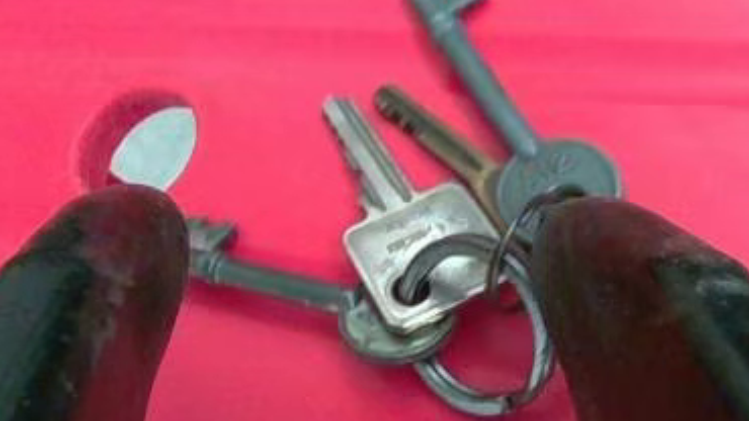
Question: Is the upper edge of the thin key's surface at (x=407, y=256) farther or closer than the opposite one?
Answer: farther

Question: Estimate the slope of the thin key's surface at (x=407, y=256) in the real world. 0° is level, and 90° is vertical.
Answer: 15 deg

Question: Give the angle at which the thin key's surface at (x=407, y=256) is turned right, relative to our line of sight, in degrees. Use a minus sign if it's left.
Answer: -6

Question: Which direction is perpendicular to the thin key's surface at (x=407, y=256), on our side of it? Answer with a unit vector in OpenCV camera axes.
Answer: x=-0.12, y=-0.54, z=-0.83

